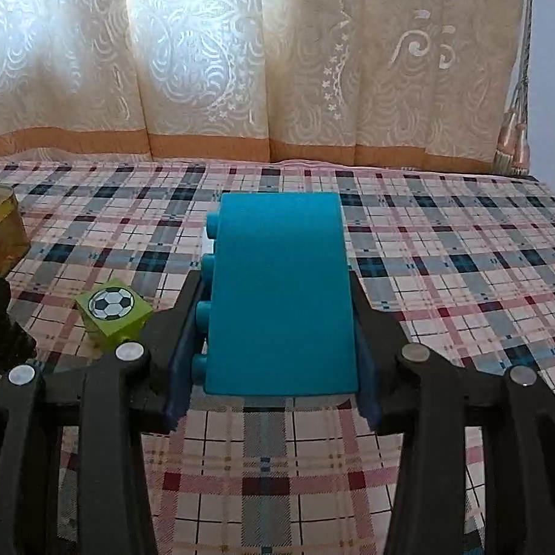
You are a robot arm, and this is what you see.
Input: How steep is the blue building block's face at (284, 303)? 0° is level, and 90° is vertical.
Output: 24°
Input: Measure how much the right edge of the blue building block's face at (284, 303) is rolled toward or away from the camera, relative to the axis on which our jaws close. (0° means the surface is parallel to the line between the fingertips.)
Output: 0°
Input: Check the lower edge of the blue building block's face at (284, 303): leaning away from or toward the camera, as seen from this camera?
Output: toward
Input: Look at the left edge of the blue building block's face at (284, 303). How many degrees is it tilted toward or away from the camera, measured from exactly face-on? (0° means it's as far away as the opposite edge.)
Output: 2° toward
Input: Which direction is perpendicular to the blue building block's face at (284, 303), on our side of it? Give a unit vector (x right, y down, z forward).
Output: (0.01, -0.44, -0.90)
